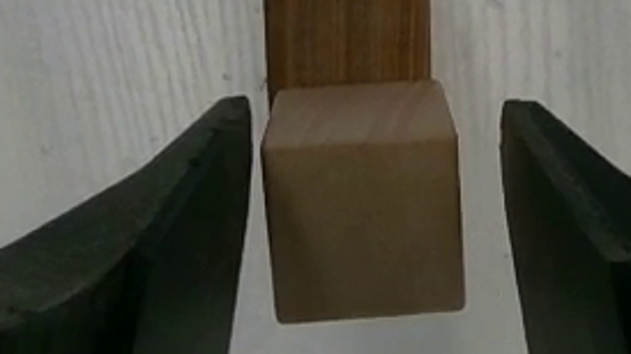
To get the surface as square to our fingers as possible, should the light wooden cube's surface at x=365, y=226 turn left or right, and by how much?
Turn it left by 5°
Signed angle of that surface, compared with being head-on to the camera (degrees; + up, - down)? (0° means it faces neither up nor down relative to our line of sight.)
-22
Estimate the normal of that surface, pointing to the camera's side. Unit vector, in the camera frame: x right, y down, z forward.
(-0.02, 0.32, -0.95)
